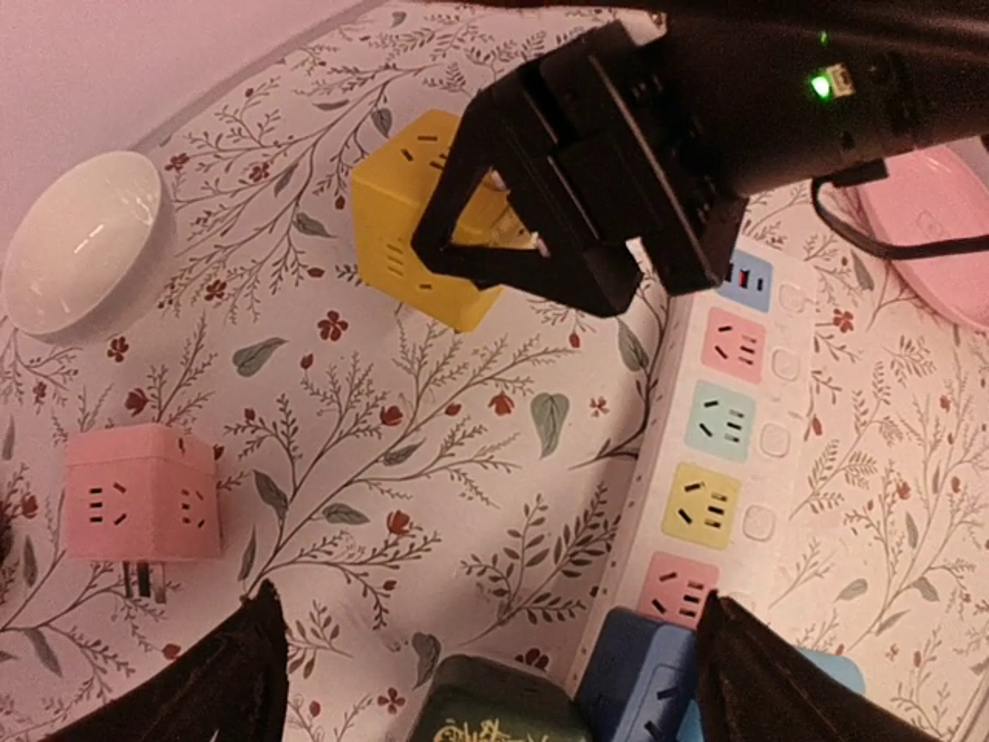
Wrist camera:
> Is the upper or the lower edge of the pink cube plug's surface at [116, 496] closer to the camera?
lower
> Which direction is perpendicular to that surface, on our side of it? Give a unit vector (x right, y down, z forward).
x=0.04, y=-0.33, z=-0.94
